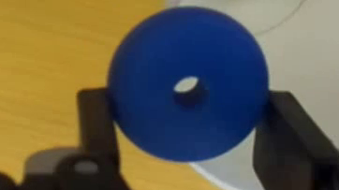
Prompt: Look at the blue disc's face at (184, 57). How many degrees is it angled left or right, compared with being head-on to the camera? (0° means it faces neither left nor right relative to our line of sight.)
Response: 10° right

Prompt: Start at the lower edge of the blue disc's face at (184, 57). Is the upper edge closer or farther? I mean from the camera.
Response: closer

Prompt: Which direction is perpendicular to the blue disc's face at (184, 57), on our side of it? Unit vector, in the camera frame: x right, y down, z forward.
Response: [0.14, 0.33, -0.93]

